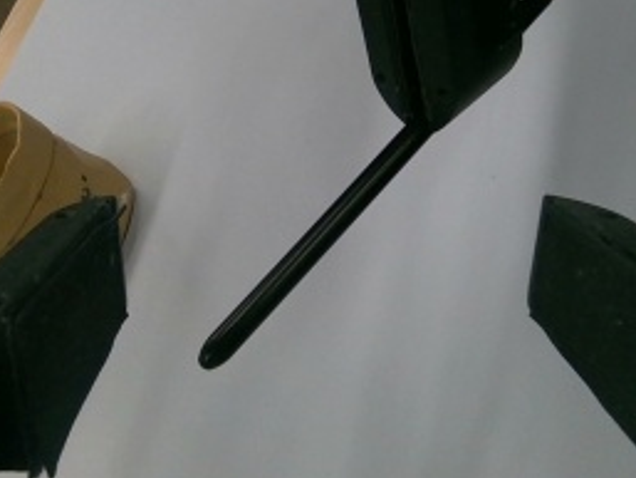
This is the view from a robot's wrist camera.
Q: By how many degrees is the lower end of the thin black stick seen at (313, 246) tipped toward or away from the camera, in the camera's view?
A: 15 degrees toward
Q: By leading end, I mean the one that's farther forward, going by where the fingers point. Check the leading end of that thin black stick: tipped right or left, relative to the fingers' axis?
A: right
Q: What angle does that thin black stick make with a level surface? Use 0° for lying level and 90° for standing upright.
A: 14 degrees
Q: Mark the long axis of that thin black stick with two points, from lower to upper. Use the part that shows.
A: (203, 367) and (421, 125)
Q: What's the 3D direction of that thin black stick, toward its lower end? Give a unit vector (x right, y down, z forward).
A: (-0.65, 0.72, -0.25)
